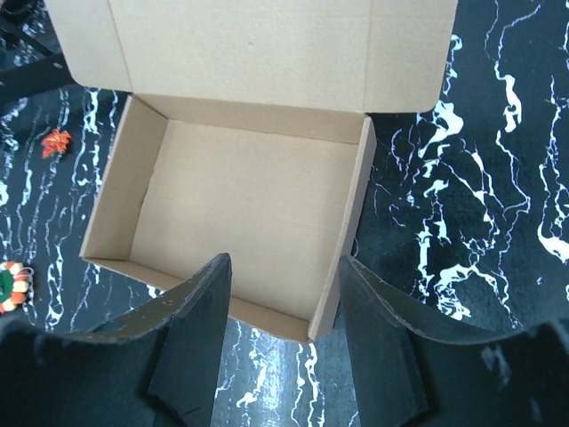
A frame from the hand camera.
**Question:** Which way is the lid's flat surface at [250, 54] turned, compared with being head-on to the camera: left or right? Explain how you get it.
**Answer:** Normal (right, down, forward): (-0.43, 0.49, -0.76)
Result: left

